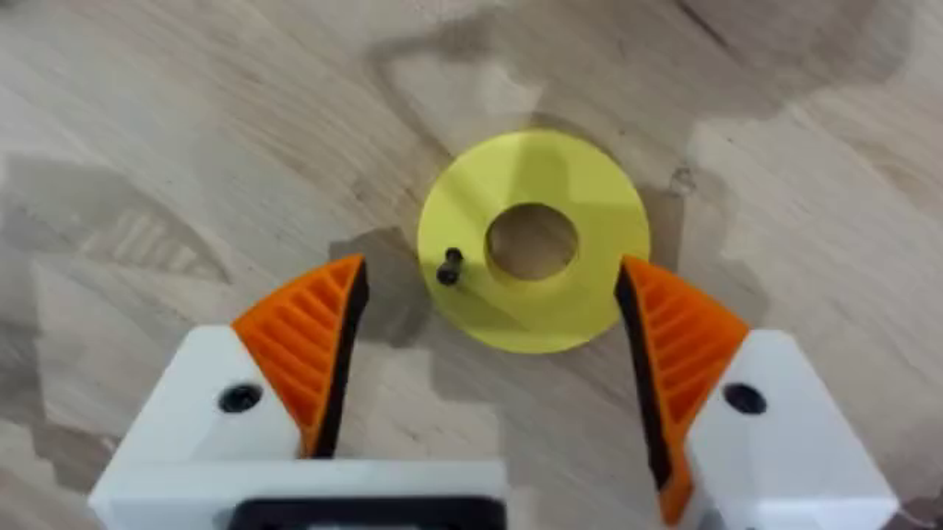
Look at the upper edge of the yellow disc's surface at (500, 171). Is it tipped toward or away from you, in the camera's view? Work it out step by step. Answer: Normal (right, down, forward): (-0.12, 0.31, -0.94)
Result: toward
